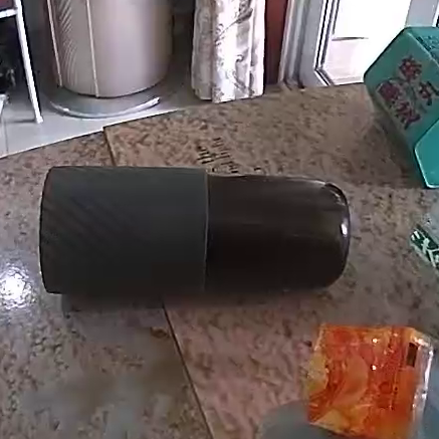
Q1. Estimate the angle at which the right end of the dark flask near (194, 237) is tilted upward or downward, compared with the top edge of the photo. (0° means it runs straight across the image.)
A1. 0°.

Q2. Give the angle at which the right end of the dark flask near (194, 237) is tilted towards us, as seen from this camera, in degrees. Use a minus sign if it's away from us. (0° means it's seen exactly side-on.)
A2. -6

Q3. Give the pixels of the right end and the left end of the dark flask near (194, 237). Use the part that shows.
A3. (350, 241) and (38, 240)

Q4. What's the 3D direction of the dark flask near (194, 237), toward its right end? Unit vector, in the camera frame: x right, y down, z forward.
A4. [0.99, 0.02, 0.14]

